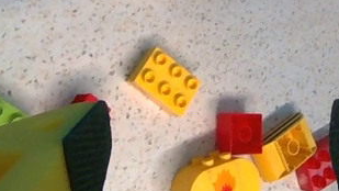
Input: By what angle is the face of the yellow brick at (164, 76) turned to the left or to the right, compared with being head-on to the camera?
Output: 23 degrees right
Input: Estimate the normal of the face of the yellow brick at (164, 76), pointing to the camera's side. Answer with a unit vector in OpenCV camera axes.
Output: x=0.41, y=0.01, z=-0.91
